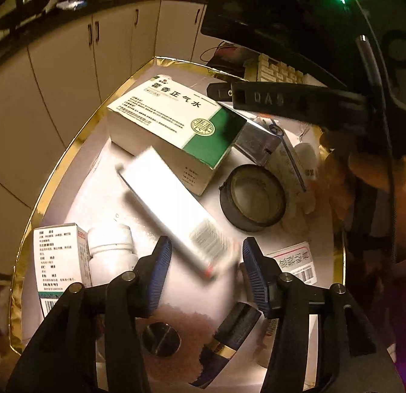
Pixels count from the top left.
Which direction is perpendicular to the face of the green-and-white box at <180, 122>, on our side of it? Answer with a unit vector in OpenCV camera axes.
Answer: x=0.23, y=-0.39, z=-0.89
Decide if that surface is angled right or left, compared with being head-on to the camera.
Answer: Right
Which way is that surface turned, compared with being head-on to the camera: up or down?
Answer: Up
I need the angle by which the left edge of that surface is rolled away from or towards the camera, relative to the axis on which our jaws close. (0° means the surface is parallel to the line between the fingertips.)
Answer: 14 deg towards
